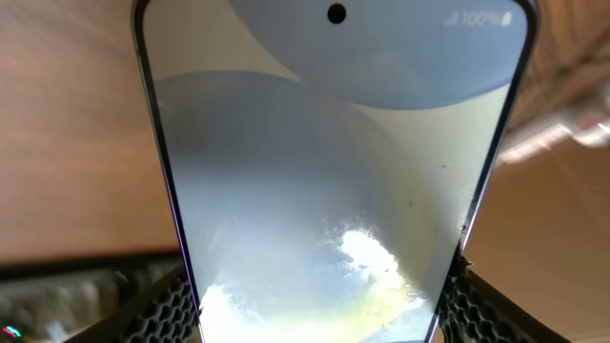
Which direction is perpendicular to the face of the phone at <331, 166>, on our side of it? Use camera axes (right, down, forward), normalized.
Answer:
x=-0.01, y=0.45, z=-0.89
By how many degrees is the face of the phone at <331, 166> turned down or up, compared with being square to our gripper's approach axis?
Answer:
0°
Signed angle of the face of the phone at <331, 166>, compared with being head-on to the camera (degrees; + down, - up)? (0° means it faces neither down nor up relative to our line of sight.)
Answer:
26
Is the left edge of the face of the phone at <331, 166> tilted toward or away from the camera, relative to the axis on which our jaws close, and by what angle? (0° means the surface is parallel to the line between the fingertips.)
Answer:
0°
